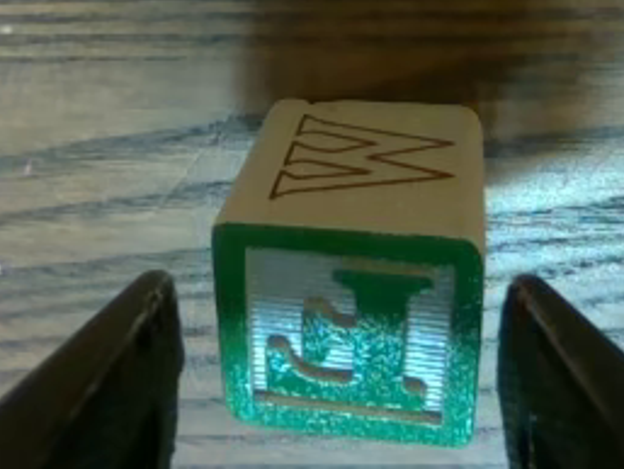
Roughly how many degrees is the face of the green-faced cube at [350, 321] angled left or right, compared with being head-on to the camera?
Left by 11 degrees.

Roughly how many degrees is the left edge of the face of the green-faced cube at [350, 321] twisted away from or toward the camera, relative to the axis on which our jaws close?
Away by 10 degrees.

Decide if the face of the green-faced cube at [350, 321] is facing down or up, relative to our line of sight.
Down.

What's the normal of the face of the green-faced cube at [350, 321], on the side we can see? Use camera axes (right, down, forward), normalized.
[-0.20, 0.50, -0.84]

